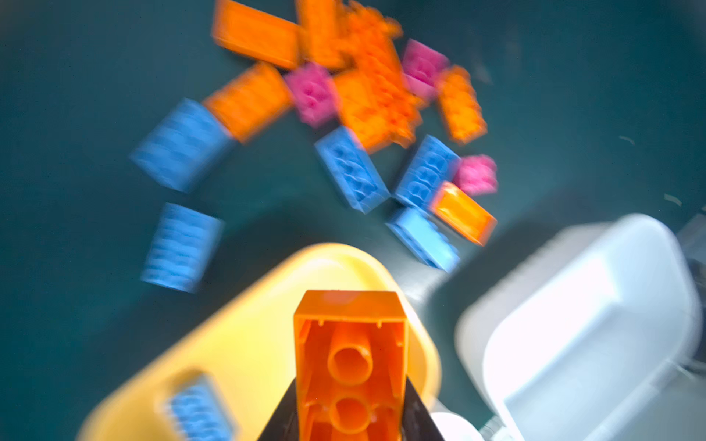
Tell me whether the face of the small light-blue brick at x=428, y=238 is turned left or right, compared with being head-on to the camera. right
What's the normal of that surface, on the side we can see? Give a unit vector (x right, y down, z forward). x=0.29, y=-0.04, z=-0.96
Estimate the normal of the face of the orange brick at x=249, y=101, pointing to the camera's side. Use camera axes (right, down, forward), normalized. x=0.22, y=0.00, z=-0.98
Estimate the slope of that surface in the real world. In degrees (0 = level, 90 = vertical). 1 deg
